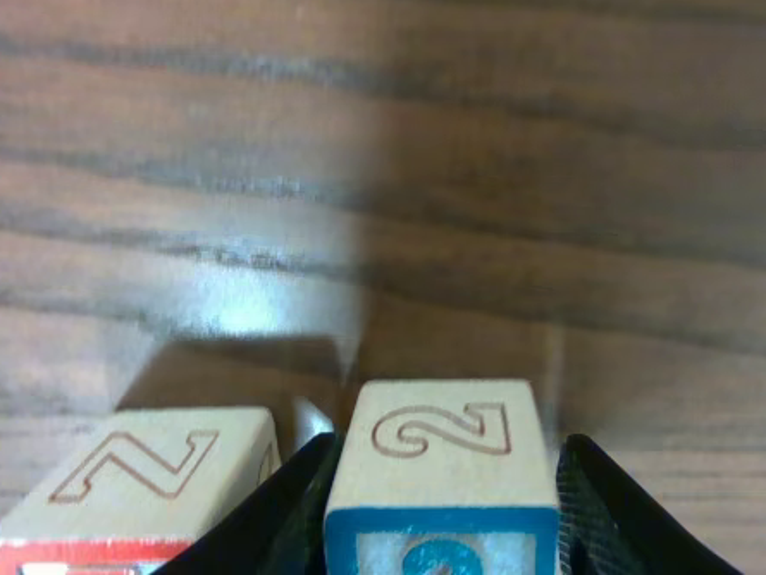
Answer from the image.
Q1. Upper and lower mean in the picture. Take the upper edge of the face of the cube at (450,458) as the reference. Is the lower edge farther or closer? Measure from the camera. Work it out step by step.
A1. Normal (right, down, forward): [-0.06, -0.91, -0.40]
Result: closer

